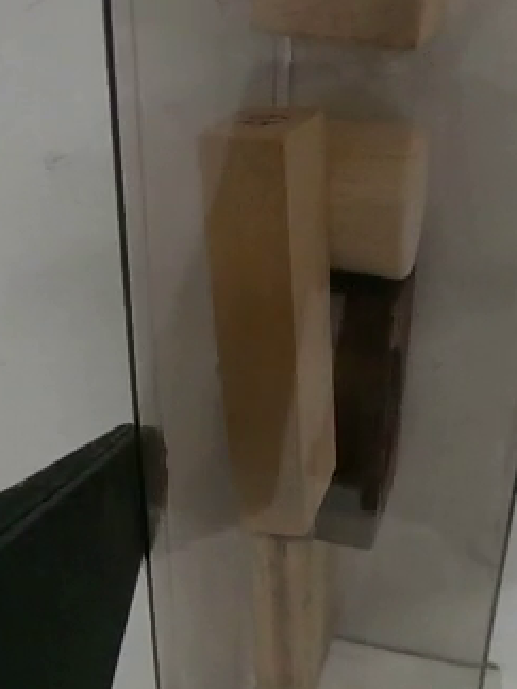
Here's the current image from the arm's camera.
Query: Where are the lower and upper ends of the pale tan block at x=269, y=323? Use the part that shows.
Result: x=270, y=535 and x=269, y=109
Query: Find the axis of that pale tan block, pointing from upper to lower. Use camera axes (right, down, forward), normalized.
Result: (0.01, 0.88, 0.47)
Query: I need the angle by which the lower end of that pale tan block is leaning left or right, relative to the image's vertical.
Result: 0°
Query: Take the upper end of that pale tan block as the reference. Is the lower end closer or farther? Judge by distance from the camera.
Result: farther
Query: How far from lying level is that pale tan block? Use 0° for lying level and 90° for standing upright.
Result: 1°
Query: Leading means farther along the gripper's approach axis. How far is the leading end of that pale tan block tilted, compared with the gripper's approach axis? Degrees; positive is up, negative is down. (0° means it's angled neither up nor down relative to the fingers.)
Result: 67
